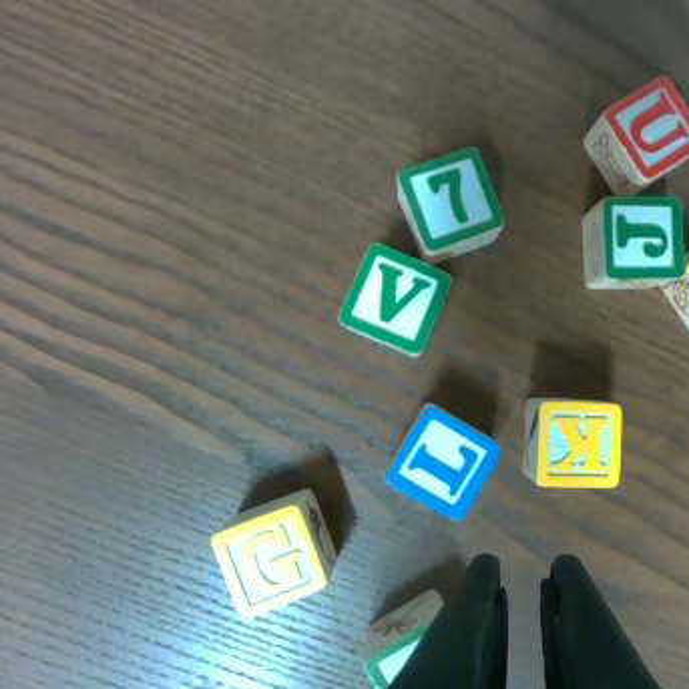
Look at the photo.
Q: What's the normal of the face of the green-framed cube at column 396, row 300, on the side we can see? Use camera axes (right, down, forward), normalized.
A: x=-0.10, y=-0.04, z=-0.99
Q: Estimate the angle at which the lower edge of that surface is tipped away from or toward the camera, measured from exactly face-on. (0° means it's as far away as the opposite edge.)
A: 6° toward the camera
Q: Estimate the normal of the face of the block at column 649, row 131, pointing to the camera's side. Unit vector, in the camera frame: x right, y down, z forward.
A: x=-0.10, y=-0.04, z=-0.99
